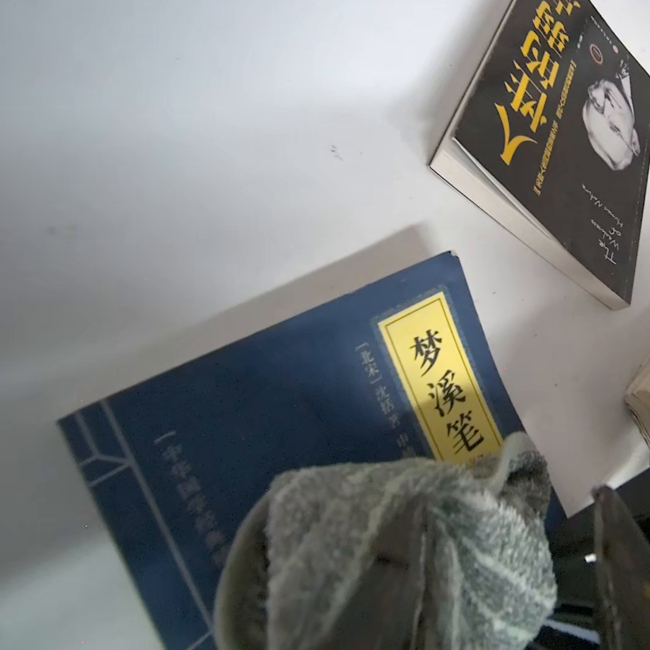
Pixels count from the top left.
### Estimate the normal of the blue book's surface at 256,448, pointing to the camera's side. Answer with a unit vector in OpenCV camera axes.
x=0.15, y=-0.14, z=-0.98

